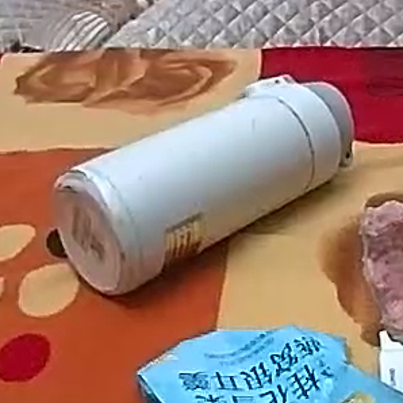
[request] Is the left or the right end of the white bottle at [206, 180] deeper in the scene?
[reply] right
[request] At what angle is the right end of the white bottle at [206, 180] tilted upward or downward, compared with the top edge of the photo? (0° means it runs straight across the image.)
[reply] up by 28°
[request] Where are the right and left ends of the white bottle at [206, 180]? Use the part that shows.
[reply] [349, 107] and [66, 257]
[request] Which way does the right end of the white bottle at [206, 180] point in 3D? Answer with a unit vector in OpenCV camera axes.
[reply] [0.73, -0.40, 0.55]
